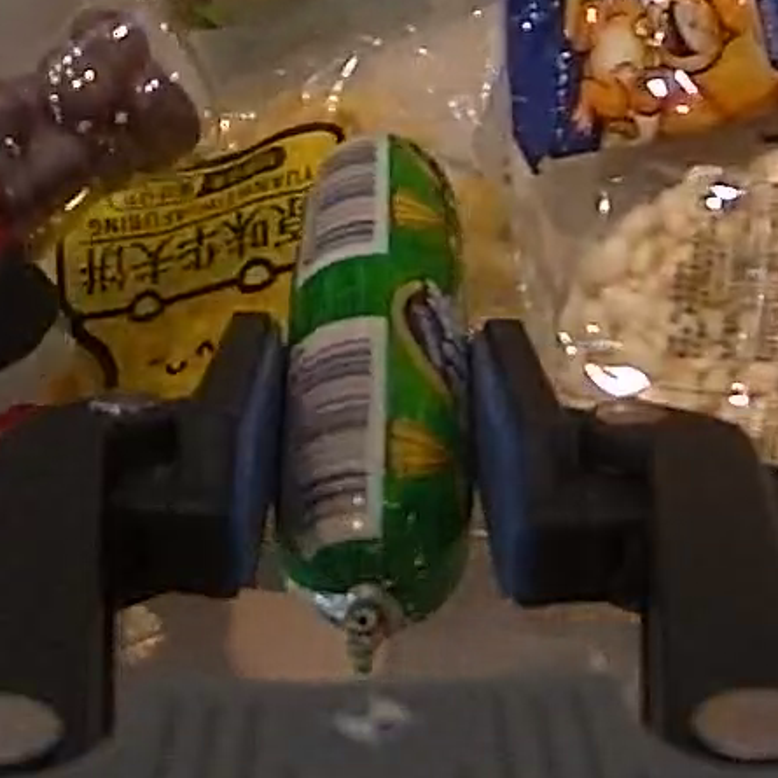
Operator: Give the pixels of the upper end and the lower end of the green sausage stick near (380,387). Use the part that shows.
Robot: (383,135) and (377,637)
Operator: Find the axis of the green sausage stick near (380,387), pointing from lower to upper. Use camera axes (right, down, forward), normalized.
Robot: (0.00, -0.82, 0.57)
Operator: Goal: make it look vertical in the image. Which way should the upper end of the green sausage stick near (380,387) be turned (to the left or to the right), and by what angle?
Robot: turn it to the left by 1 deg
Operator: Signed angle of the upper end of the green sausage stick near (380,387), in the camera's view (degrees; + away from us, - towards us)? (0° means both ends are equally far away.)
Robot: 36
